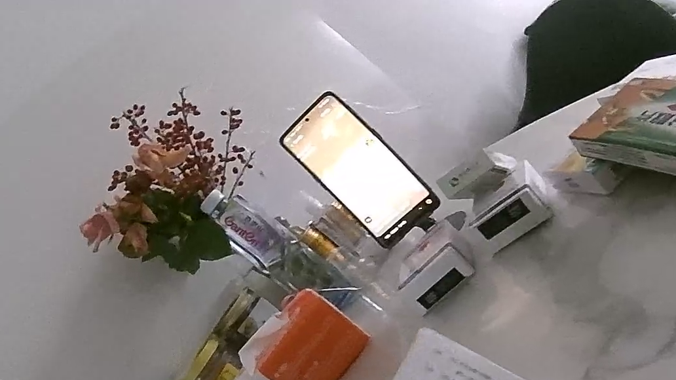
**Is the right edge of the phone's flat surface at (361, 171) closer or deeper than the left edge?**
closer

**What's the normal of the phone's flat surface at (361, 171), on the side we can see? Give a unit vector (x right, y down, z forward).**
[-0.25, 0.06, -0.97]

